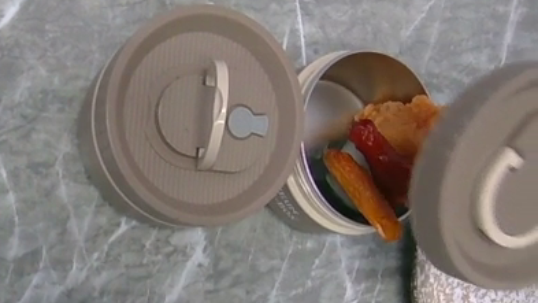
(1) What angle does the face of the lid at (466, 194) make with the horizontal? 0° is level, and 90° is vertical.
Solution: 13°
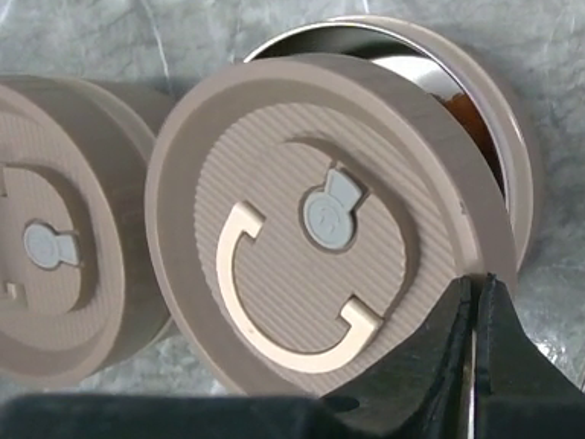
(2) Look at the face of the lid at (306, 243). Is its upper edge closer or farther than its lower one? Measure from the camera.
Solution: closer
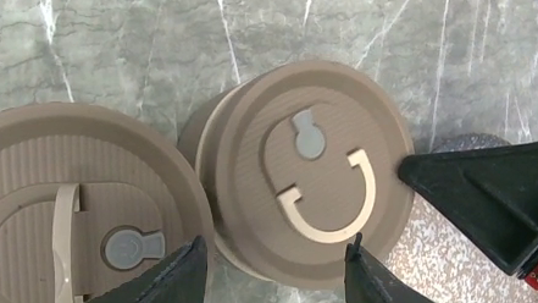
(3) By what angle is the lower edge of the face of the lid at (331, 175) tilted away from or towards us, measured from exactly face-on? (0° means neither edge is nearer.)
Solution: away by 3°
